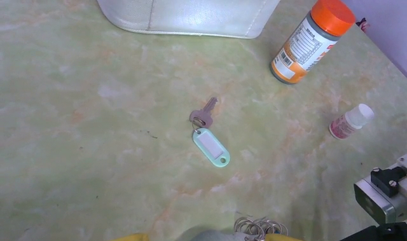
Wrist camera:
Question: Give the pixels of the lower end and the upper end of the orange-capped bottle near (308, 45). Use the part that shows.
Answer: (277, 79) and (345, 5)

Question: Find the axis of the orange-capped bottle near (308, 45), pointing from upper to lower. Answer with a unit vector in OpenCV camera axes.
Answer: x=-0.39, y=0.55, z=0.74

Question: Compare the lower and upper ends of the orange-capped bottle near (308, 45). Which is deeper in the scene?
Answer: the lower end

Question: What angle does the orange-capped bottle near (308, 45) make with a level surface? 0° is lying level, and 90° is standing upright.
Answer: 88°

